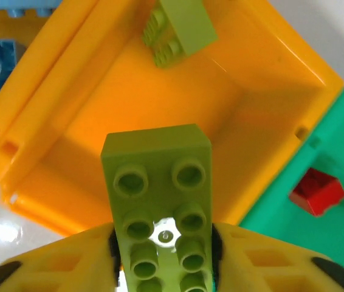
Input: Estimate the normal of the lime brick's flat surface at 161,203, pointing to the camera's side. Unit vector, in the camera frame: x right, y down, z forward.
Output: x=0.11, y=0.31, z=-0.94
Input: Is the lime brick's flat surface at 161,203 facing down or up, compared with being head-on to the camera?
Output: down
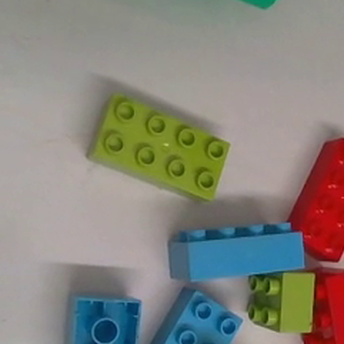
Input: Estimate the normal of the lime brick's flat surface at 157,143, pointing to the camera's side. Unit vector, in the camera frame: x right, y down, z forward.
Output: x=0.31, y=-0.10, z=-0.95
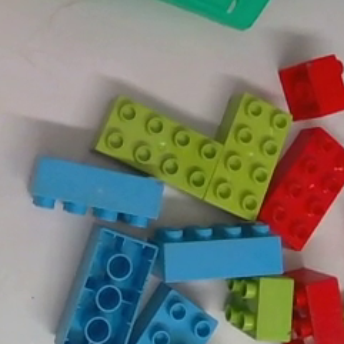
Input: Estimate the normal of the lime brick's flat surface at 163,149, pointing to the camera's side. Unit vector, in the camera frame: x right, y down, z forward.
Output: x=0.32, y=-0.02, z=-0.95
